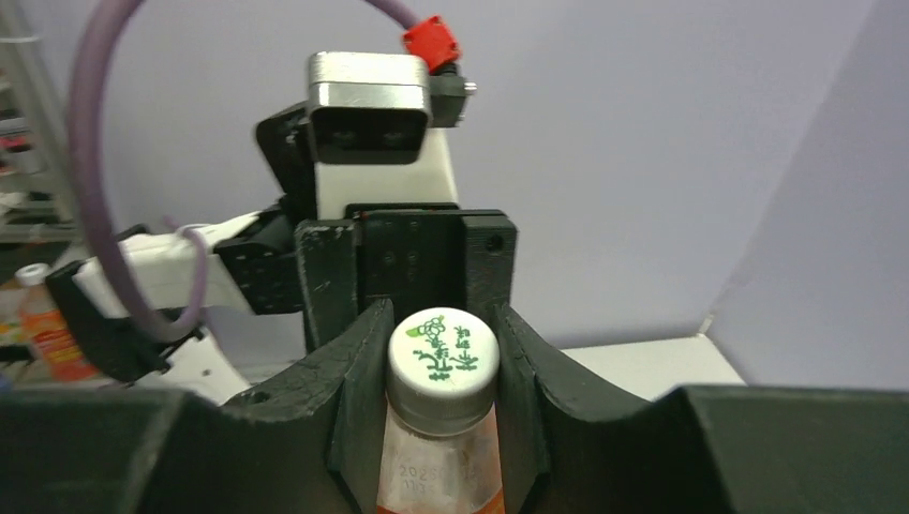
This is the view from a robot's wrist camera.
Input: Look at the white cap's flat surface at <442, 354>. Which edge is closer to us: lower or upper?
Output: The lower edge.
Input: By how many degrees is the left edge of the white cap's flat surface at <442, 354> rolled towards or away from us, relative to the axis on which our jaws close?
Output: 3 deg towards us.
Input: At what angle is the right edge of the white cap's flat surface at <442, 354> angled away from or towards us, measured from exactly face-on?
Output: 3 deg away from us.
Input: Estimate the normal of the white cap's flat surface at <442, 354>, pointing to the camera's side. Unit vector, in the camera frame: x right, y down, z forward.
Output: x=0.07, y=-0.68, z=-0.73
